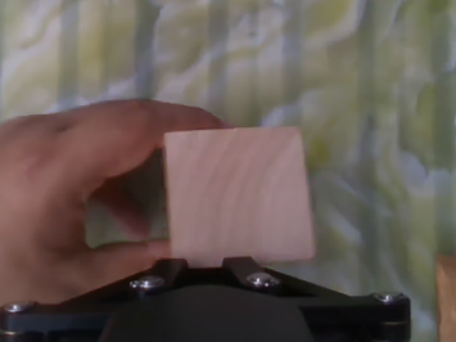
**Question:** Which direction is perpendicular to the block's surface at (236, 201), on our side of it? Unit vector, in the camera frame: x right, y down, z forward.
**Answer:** x=0.10, y=-0.07, z=-0.99

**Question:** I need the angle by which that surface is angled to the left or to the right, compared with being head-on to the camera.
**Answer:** 7° to the right

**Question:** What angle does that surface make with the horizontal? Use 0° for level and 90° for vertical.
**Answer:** 7°

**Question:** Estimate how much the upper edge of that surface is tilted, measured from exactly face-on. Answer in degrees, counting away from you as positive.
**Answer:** 1

